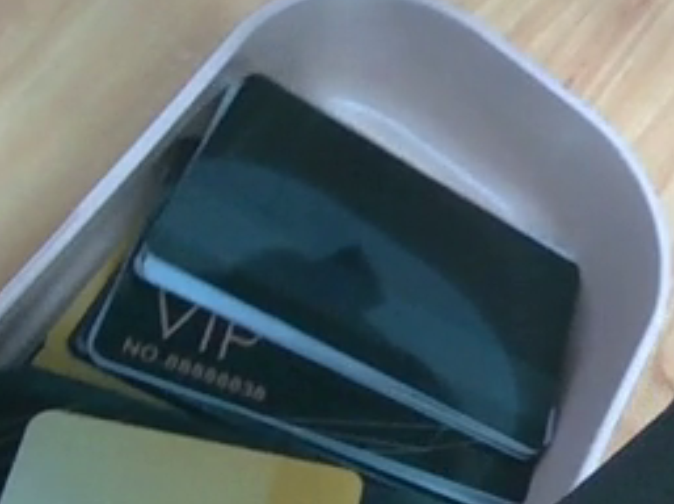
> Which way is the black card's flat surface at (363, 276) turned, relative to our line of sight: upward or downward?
upward
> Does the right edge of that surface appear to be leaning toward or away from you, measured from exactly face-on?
away from me
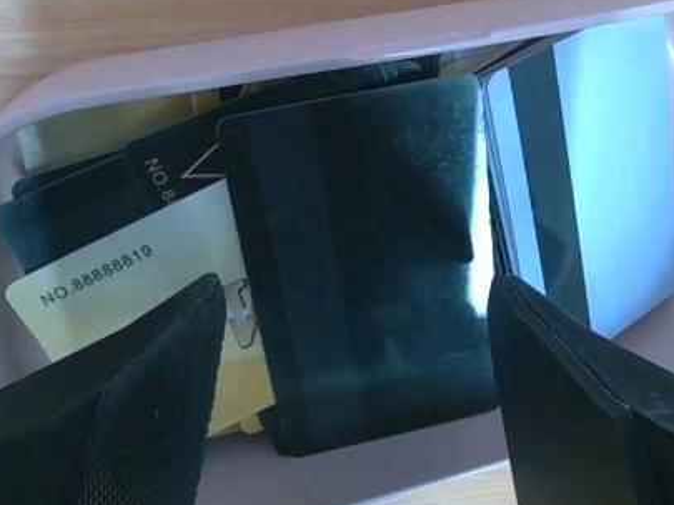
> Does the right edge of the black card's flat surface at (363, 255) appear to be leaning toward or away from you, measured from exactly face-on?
away from me
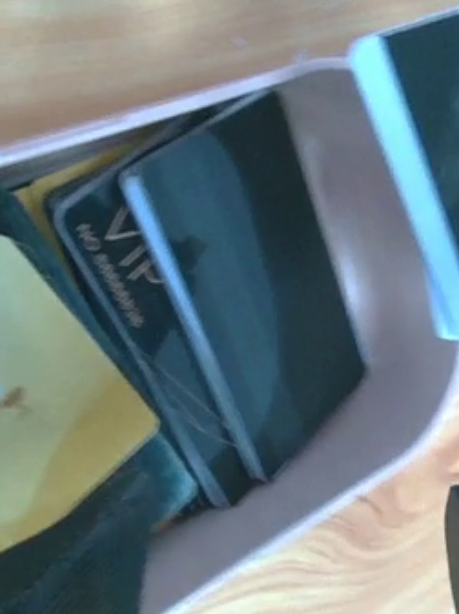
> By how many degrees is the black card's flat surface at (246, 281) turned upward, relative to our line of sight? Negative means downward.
-1
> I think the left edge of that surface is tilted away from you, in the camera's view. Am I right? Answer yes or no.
no
